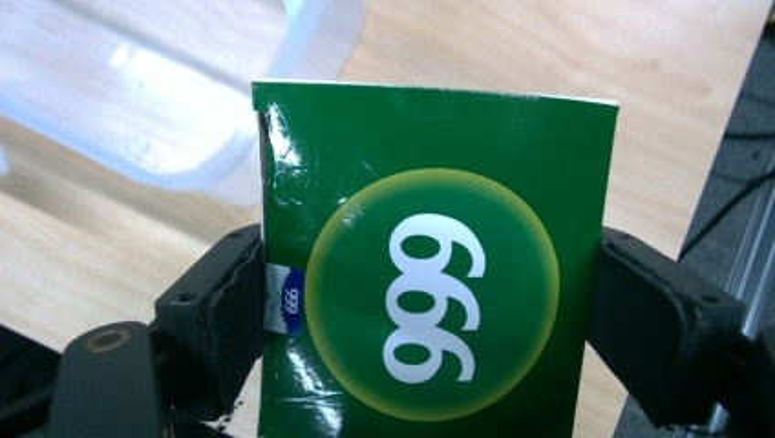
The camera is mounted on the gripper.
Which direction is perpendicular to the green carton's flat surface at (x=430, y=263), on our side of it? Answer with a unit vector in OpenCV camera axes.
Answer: x=0.00, y=0.13, z=-0.99
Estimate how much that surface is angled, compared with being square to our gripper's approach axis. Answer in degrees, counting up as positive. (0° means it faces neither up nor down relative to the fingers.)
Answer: 10
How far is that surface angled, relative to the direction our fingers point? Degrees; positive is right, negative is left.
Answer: 0
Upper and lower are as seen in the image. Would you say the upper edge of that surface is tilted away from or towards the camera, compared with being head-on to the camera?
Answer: Towards the camera
